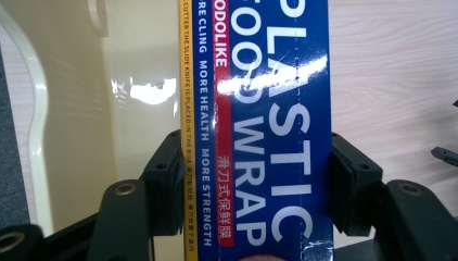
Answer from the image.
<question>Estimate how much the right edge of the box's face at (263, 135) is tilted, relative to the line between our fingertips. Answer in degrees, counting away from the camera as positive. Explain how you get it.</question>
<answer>Normal (right, down, forward): [0.09, -0.01, -1.00]
Line between the fingertips: [1.00, 0.00, 0.00]
Result: 5</answer>
